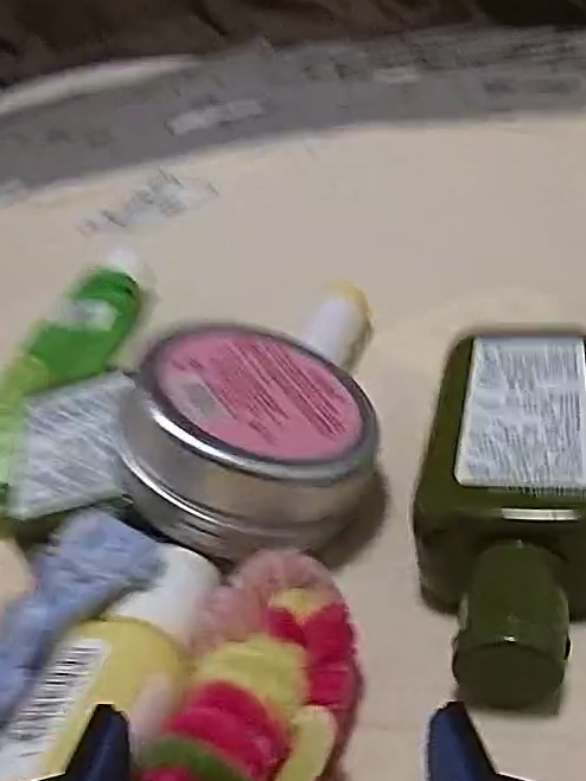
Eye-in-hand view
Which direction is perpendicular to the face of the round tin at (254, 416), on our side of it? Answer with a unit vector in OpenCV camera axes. (0.27, -0.76, -0.59)
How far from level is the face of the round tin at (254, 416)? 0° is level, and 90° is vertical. 26 degrees
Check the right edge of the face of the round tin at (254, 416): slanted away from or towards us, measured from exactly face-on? away from us
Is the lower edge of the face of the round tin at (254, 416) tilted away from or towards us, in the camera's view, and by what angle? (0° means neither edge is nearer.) 50 degrees towards us
